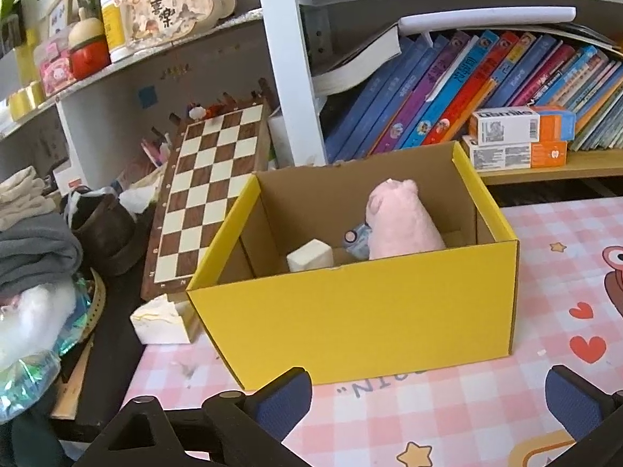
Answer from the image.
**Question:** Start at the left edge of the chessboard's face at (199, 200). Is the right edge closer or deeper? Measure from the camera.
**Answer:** Closer

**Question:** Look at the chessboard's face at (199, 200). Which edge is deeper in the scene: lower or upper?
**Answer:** Upper

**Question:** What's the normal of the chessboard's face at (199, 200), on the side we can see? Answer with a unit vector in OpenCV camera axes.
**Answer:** [-0.27, -0.48, -0.83]

